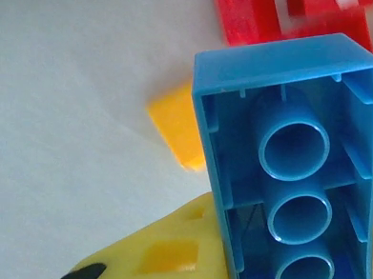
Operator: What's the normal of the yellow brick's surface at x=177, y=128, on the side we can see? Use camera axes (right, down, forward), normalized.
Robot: (0.00, 0.28, -0.96)
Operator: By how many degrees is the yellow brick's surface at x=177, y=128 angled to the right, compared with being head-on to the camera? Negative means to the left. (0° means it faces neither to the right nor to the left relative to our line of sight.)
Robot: -1
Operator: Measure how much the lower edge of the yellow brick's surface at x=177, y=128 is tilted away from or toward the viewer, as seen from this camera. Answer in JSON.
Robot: {"direction": "away", "degrees": 15}
